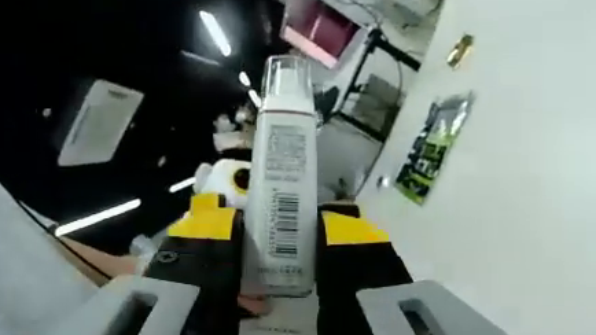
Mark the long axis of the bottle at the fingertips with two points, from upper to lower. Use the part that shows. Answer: [290, 55] and [278, 296]
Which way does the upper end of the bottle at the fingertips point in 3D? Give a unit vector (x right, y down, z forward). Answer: [0.02, -0.92, 0.39]
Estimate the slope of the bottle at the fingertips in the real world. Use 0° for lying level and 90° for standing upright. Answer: 25°.
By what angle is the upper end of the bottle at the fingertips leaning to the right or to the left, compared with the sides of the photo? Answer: To the right by 3°.
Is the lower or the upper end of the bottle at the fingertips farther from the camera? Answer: The upper end.
